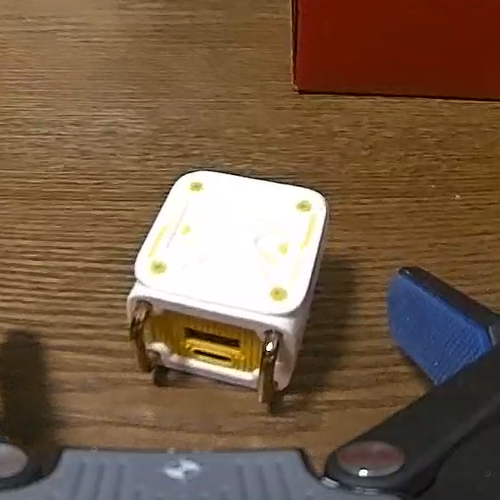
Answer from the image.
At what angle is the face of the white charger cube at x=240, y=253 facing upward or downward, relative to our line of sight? 39° upward.
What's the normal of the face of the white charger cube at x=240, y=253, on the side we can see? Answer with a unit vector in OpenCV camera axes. x=0.01, y=-0.64, z=-0.77
